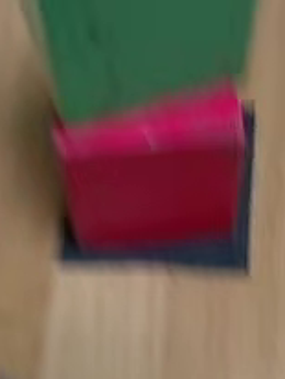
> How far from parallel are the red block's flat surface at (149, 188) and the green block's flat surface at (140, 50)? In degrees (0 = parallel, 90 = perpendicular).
13 degrees
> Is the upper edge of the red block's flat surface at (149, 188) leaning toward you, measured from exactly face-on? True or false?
true
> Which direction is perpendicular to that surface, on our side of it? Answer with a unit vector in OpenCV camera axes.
[0.07, 0.80, -0.59]
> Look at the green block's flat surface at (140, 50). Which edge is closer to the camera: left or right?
the left edge
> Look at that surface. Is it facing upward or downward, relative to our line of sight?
downward
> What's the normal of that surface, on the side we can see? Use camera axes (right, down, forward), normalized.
[0.26, 0.70, -0.66]
